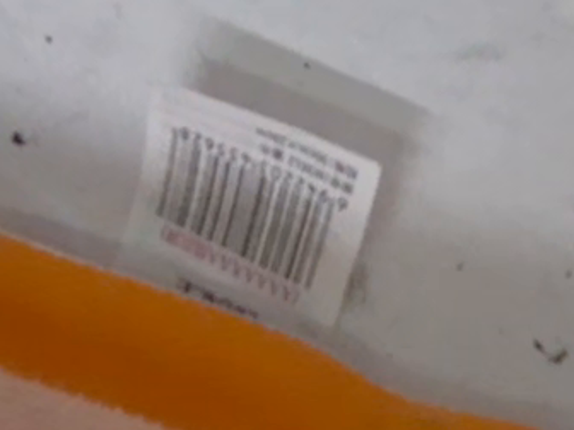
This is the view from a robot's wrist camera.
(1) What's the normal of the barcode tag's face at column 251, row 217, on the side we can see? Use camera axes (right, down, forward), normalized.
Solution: x=-0.25, y=0.03, z=-0.97
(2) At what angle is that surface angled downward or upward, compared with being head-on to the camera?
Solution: 2 degrees downward
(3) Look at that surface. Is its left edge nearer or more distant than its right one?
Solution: more distant
